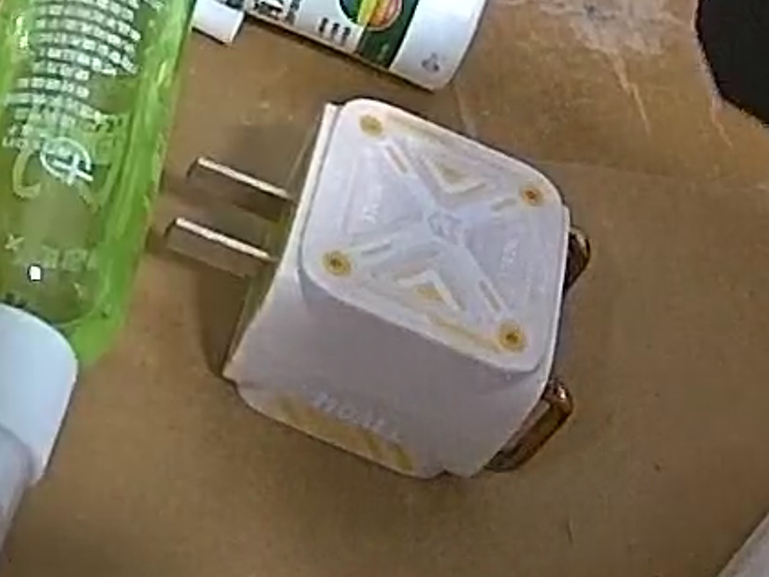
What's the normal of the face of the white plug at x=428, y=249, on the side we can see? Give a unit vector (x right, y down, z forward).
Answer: [0.36, -0.54, -0.76]
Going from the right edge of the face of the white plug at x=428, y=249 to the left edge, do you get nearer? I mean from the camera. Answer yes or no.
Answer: Yes
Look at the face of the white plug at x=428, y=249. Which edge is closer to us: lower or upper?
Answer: The lower edge
